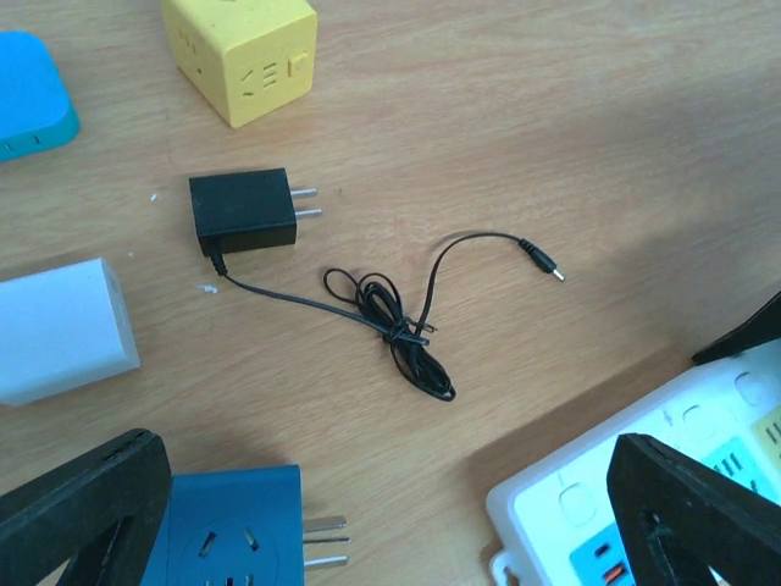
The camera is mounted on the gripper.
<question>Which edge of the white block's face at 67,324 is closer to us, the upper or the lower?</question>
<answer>Lower</answer>
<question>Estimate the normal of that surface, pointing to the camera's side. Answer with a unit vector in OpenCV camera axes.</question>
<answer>x=0.21, y=-0.31, z=-0.93</answer>
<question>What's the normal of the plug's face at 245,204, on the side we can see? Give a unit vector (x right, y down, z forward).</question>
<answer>x=0.22, y=-0.33, z=-0.92</answer>
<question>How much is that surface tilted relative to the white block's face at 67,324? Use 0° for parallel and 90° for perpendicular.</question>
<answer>1°</answer>
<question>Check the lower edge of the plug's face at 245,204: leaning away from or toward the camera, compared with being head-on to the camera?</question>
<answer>Toward</answer>
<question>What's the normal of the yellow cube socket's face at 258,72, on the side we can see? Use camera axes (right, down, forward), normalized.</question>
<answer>x=0.63, y=0.76, z=-0.14</answer>
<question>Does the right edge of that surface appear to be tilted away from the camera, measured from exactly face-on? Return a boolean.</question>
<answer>True</answer>
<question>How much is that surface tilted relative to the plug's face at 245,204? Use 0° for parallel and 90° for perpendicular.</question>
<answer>89°</answer>
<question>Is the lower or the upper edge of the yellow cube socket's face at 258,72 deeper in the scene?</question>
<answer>Lower</answer>
